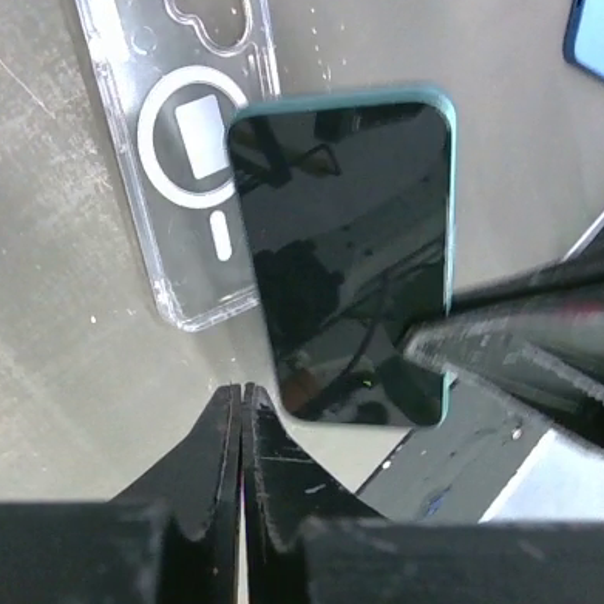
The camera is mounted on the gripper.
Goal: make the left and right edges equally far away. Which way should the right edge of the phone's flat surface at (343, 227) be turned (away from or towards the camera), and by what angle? turn it 4 deg away from the camera
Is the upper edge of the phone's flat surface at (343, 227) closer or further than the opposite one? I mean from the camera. closer
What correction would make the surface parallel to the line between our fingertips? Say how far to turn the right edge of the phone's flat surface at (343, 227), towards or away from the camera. turn it 10 deg away from the camera
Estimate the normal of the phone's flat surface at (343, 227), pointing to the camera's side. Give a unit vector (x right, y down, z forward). x=-0.11, y=0.62, z=-0.78
